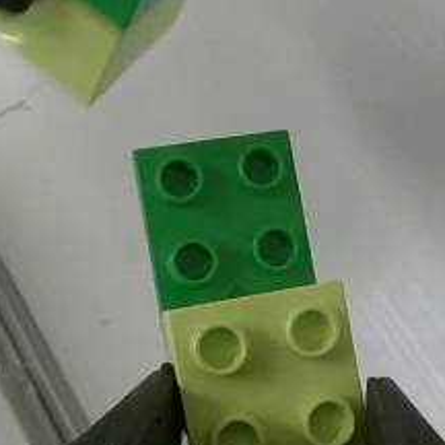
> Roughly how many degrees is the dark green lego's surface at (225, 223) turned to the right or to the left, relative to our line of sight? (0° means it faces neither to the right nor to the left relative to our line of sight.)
3 deg to the right
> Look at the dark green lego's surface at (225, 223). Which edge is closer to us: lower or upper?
the lower edge
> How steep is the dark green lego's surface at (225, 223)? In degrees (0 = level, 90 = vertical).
45 deg
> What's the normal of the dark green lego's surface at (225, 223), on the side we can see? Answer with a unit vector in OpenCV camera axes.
x=0.06, y=-0.22, z=-0.97
